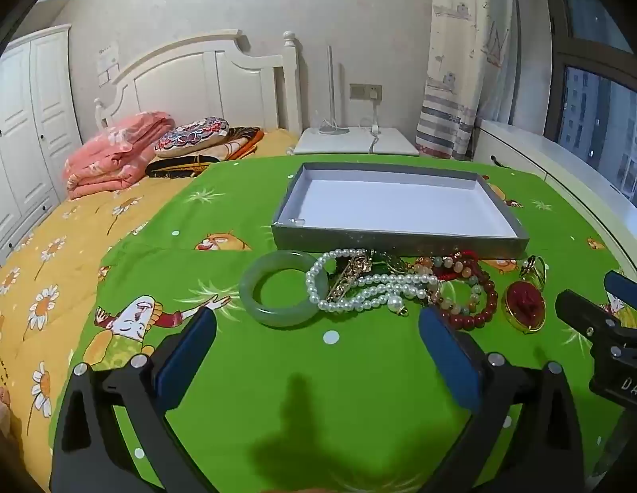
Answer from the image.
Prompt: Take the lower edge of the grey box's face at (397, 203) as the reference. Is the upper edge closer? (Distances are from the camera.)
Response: no

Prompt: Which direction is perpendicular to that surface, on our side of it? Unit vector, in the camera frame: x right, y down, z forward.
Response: (-0.05, -0.75, -0.66)

